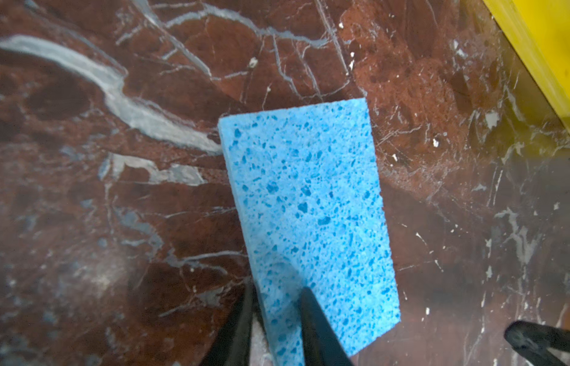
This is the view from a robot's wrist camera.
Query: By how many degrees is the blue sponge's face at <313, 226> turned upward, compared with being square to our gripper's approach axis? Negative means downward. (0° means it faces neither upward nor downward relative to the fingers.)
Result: 25
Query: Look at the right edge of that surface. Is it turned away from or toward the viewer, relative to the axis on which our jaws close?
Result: away from the viewer
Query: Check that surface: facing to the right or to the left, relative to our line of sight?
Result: to the right
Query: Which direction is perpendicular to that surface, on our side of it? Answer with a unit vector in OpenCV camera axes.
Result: x=0.41, y=0.03, z=-0.91
